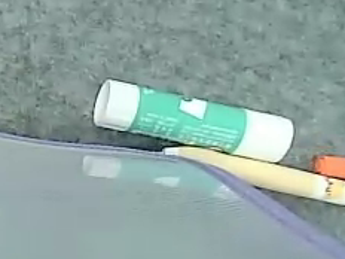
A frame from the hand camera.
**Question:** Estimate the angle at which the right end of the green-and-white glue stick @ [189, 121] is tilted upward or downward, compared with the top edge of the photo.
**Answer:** 13 degrees downward

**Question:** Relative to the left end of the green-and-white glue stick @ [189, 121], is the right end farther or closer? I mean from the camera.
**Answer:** Farther

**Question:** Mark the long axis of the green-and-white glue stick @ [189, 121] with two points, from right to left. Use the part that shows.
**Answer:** [290, 144] and [95, 100]

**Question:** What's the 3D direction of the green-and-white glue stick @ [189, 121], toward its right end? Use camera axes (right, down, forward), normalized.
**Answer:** [0.91, 0.24, 0.35]

